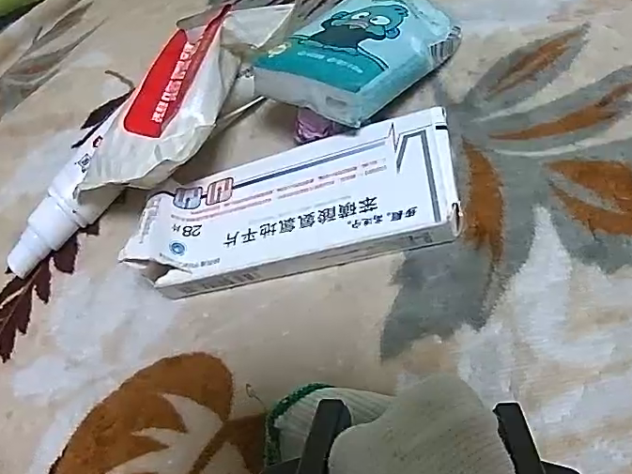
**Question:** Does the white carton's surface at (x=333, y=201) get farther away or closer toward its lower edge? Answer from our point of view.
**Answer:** Closer.

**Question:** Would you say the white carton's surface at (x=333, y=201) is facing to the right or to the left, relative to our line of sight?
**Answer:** To the left.

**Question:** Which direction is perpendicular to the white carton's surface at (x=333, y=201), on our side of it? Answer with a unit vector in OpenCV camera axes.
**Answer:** [-0.38, -0.49, -0.78]

